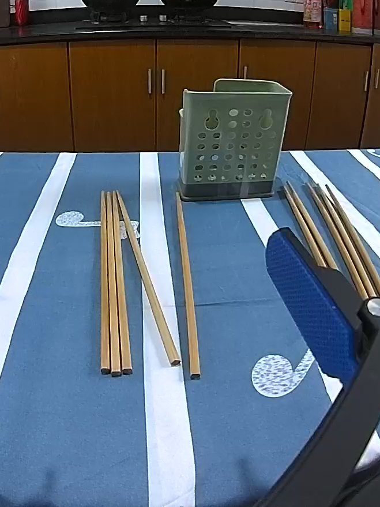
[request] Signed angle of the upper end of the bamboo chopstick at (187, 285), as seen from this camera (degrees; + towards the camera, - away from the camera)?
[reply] -49
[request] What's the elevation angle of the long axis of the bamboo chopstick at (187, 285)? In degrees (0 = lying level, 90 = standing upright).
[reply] 0 degrees
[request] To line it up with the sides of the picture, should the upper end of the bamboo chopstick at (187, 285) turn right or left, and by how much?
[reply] turn it 6 degrees right
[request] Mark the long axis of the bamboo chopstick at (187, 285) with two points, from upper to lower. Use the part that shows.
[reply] (177, 191) and (195, 379)
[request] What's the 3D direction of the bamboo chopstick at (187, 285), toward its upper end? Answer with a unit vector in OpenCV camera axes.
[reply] [-0.09, -0.64, 0.77]
